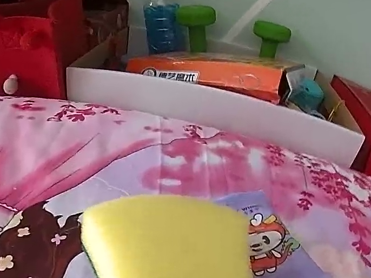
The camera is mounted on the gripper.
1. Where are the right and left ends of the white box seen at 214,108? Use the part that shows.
358,155 and 64,84
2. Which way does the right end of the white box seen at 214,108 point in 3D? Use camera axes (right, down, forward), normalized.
(0.98, 0.22, -0.04)
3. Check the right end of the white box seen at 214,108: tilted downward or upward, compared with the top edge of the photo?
downward
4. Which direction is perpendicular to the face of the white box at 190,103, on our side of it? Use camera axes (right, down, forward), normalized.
(-0.11, 0.31, -0.94)
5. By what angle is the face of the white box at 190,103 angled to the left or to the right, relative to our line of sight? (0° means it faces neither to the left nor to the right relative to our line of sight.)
to the left by 6°
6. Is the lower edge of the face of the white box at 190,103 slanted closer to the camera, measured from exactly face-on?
no
